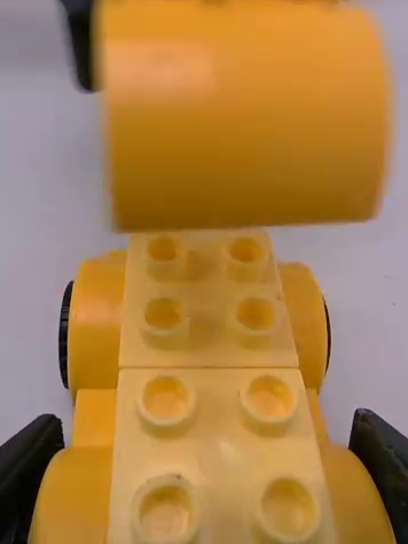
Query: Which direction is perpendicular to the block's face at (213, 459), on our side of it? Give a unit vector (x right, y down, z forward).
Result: [0.04, -0.62, -0.78]
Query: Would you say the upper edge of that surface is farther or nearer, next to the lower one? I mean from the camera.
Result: farther
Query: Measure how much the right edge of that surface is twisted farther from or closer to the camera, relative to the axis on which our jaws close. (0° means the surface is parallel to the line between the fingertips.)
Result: farther from the camera by 3°
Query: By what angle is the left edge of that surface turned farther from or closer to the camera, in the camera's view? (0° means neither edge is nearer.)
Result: closer to the camera by 3°
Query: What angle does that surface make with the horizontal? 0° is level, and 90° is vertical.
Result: 4°
